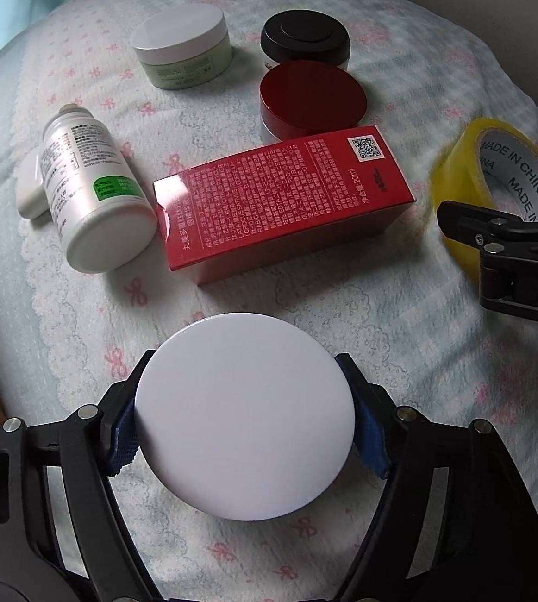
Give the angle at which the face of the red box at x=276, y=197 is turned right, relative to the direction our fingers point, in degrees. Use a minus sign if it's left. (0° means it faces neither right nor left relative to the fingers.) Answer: -5
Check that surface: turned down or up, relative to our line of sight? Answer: Up
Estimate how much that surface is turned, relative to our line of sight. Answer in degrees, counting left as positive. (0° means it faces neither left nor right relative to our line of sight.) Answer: -1
